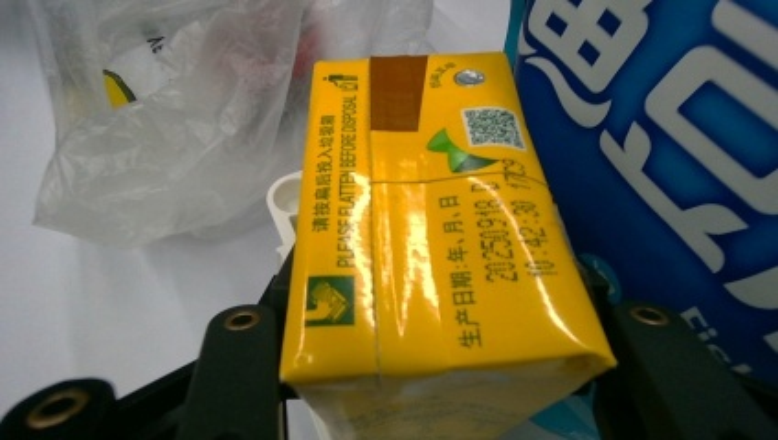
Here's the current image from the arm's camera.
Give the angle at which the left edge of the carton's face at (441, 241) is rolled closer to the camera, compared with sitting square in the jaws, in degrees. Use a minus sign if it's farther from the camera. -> -4
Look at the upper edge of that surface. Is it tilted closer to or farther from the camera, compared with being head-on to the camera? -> Farther.
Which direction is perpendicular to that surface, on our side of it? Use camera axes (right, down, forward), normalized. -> x=-0.06, y=-0.54, z=-0.84
